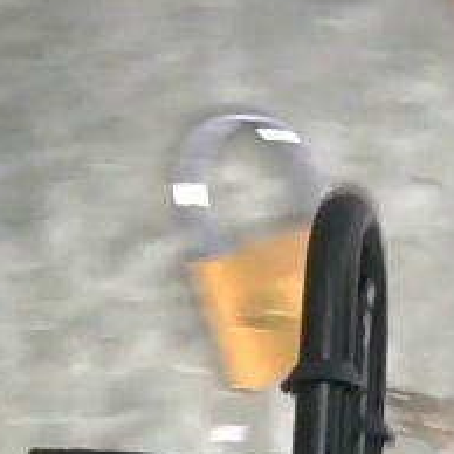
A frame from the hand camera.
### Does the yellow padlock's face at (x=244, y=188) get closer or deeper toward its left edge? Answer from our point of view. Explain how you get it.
Normal (right, down, forward): [0.41, -0.18, -0.89]
Result: closer

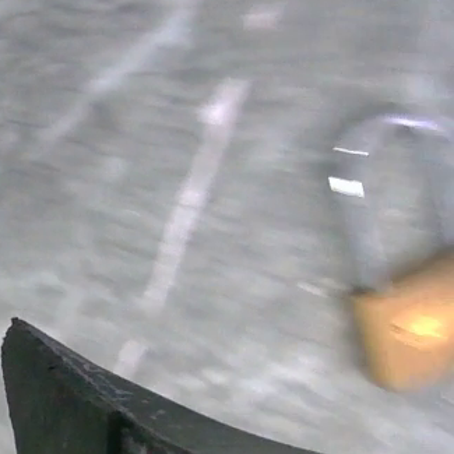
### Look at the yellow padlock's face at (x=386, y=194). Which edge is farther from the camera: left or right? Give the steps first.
Normal (right, down, forward): [0.59, 0.15, -0.79]
Result: right

